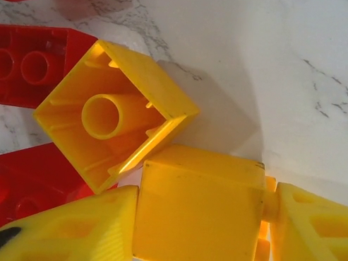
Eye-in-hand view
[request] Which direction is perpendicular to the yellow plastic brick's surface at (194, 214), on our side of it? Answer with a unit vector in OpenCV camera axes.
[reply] (-0.25, 0.06, -0.97)
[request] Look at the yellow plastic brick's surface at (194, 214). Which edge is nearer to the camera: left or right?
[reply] the right edge
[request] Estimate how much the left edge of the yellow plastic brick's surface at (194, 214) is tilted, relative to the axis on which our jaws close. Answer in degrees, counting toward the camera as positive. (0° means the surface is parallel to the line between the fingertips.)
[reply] -8
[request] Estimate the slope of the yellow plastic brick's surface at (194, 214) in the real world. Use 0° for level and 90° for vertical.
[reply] 5°
